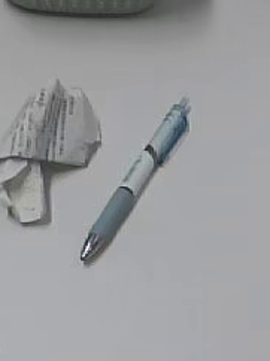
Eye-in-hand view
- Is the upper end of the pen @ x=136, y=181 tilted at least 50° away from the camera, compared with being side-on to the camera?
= no
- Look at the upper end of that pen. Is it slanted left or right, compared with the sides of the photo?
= right
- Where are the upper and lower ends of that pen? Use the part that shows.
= x=190, y=101 and x=82, y=260
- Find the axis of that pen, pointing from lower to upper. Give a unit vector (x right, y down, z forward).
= [0.45, -0.65, 0.62]
